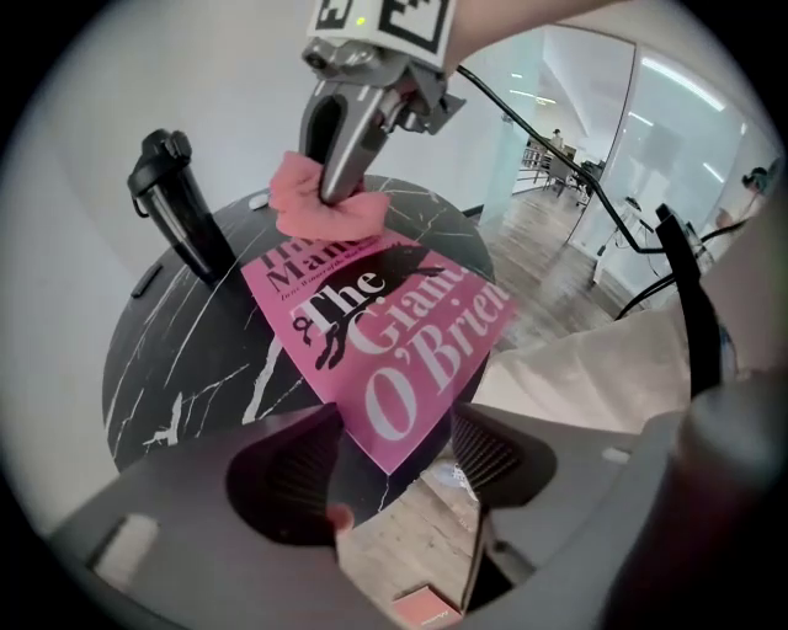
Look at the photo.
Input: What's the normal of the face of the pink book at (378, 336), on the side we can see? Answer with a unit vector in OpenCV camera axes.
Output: (-0.01, -0.57, -0.82)
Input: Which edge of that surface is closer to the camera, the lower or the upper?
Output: lower
